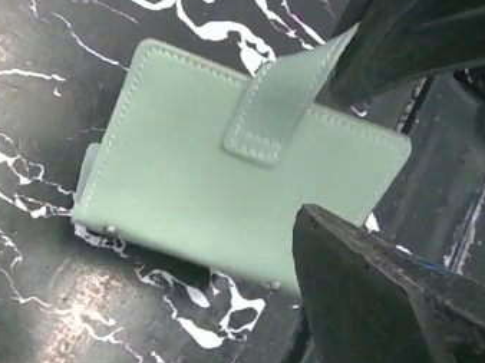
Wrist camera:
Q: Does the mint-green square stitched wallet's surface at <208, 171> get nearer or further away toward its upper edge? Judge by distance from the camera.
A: Nearer.
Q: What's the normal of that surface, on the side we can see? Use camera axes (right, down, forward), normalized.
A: (0.04, 0.46, -0.88)
